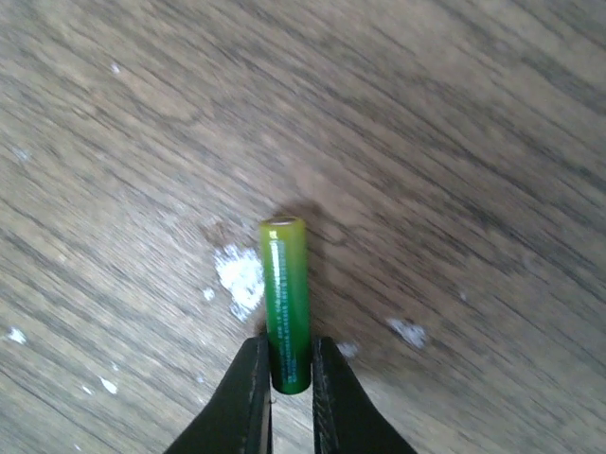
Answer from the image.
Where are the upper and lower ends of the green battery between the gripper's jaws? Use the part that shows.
(282,216) and (293,394)
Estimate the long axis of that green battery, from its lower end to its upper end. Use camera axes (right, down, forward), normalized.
(-0.05, -0.97, -0.24)
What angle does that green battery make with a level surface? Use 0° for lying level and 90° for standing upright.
1 degree
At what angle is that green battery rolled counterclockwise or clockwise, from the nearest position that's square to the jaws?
3 degrees counterclockwise
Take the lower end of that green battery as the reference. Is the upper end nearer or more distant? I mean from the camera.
Nearer
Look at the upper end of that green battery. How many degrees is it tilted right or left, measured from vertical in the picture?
3 degrees left
